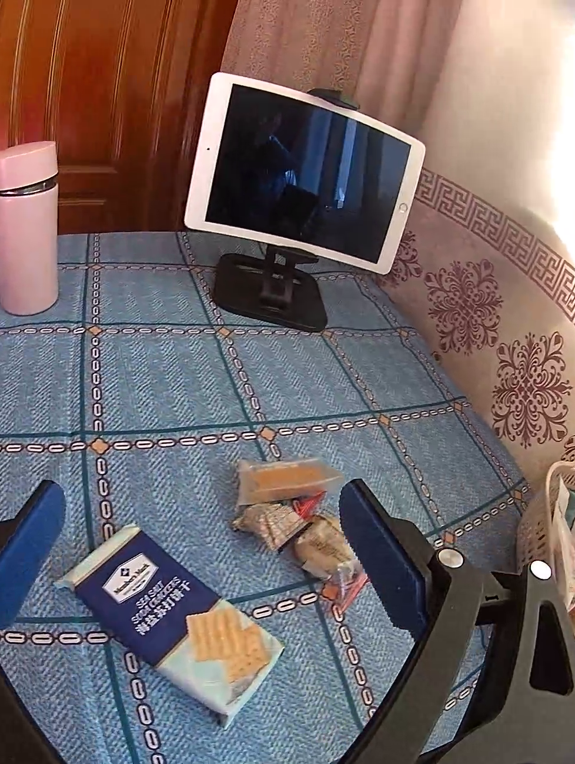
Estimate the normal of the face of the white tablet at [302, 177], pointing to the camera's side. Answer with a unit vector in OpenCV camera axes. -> [0.21, 0.58, -0.79]
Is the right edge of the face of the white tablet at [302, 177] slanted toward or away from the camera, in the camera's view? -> Away.
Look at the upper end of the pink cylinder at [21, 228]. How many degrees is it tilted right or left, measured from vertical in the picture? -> Left by 1°.
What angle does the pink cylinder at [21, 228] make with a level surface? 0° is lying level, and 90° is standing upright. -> 87°.
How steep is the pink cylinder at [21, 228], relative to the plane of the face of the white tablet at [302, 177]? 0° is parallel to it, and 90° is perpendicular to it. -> 10°.
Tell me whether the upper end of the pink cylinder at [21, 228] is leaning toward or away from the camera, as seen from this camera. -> Toward.
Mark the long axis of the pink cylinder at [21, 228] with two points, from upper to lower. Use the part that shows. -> [23, 143] and [27, 315]
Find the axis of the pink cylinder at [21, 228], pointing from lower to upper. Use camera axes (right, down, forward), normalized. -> [0.38, -0.69, -0.62]
